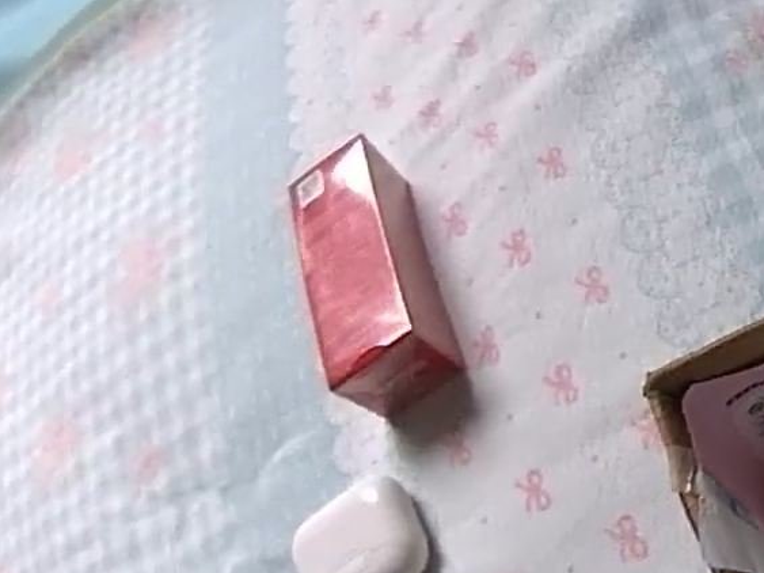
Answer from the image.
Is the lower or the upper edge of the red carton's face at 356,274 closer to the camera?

lower

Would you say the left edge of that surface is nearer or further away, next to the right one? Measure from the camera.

further away

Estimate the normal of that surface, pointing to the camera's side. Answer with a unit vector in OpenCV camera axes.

[-0.54, -0.40, -0.74]

